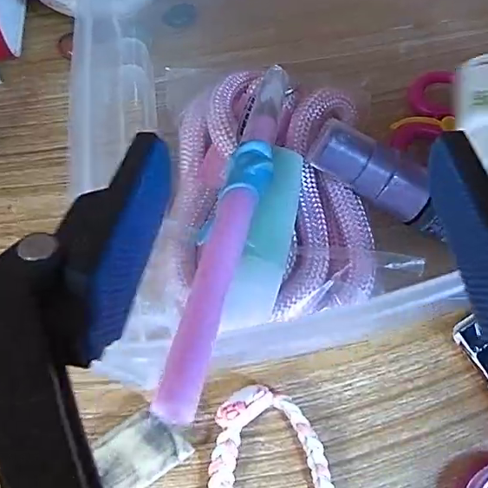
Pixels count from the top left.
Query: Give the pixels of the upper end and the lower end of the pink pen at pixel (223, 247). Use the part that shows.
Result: (281, 67) and (167, 424)
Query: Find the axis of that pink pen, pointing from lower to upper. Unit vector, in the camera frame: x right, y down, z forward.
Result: x=0.20, y=-0.73, z=0.66
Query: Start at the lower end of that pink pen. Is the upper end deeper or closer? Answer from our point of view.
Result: deeper
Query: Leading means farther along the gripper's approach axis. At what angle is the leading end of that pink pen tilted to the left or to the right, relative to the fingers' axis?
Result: 7° right
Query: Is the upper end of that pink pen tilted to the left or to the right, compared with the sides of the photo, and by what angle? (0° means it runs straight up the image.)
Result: 18° right
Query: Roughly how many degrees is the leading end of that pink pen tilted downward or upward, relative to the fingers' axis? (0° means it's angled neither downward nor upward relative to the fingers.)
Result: 7° up
